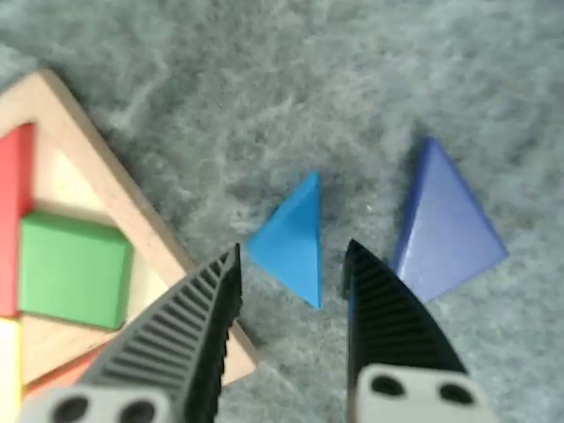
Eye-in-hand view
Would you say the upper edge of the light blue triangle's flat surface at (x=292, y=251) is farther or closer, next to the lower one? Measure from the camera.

closer

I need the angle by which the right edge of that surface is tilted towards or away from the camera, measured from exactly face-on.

6 degrees towards

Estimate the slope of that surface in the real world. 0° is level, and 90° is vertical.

5 degrees

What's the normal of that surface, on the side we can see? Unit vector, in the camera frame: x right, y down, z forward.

(-0.13, 0.29, -0.95)

